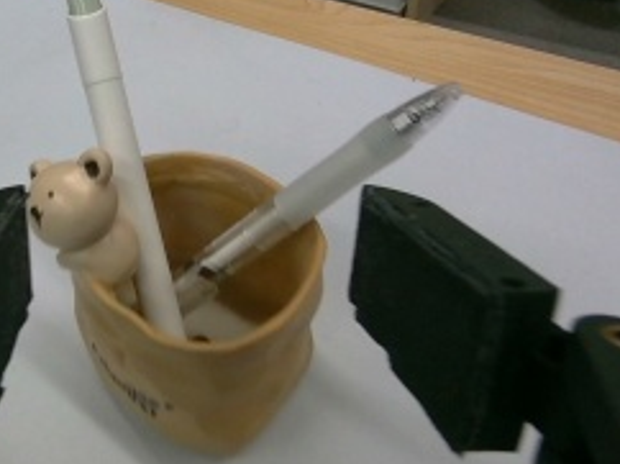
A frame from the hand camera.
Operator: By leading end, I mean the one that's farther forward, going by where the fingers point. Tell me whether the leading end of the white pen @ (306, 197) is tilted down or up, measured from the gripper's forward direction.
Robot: down
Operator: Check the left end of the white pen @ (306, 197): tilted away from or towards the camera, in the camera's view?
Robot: away
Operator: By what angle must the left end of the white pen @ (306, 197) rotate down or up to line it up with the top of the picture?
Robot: turn it 36° up
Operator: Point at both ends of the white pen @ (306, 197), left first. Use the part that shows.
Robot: (171, 295) and (458, 86)
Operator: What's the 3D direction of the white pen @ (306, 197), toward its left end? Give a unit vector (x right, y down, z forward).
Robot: x=-0.74, y=0.52, z=0.42
